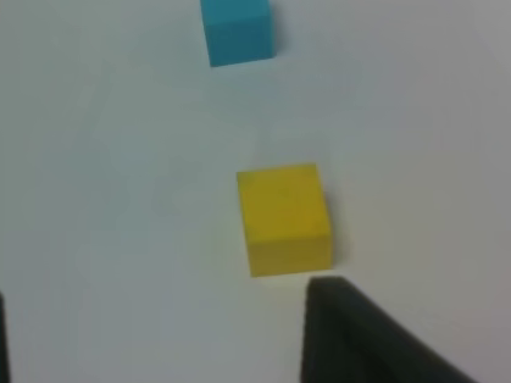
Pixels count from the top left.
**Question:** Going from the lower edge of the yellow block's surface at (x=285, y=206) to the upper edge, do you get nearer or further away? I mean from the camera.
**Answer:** Further away.

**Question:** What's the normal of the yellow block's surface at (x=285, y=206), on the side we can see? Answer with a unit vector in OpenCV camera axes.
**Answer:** x=-0.06, y=-0.52, z=-0.85

